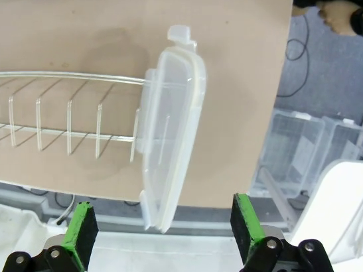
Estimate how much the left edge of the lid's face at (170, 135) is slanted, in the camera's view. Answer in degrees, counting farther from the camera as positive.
76
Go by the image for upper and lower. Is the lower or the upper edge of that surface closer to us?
the lower edge
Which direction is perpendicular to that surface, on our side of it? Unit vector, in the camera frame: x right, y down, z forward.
(-0.95, -0.10, -0.29)
